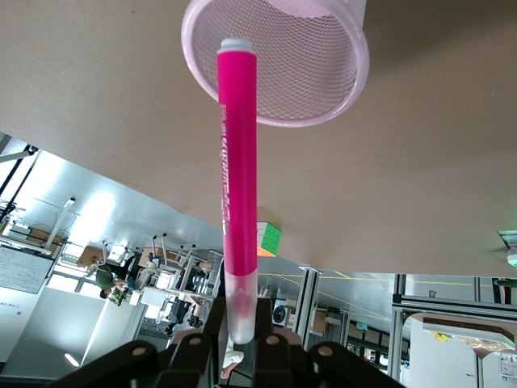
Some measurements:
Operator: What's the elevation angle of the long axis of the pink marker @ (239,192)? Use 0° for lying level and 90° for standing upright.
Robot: 44°
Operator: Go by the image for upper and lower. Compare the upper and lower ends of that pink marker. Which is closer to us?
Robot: upper
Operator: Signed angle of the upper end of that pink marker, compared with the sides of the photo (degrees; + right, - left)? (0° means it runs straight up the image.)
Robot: -1
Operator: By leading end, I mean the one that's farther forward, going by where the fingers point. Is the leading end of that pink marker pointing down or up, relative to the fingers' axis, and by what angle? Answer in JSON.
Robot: {"direction": "down", "degrees": 73}
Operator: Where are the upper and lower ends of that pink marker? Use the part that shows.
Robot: (236,38) and (241,344)
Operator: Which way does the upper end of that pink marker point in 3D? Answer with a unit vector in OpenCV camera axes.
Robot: x=0.01, y=-0.93, z=-0.37
